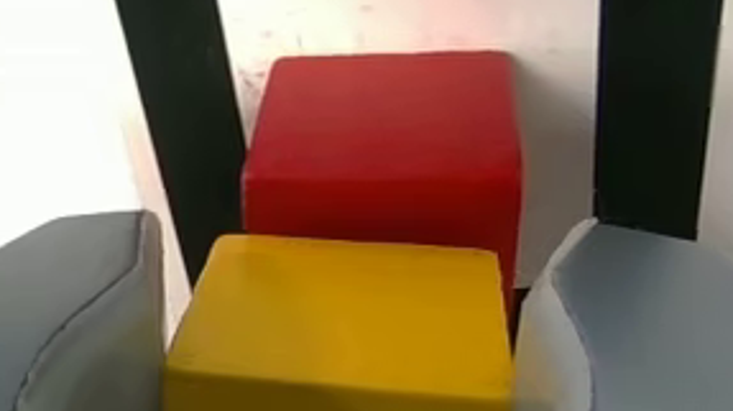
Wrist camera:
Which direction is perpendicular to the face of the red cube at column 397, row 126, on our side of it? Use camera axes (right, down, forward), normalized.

(-0.02, -0.84, -0.54)

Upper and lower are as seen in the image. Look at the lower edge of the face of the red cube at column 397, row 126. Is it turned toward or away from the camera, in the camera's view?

toward the camera

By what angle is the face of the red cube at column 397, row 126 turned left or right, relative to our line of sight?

left by 1°

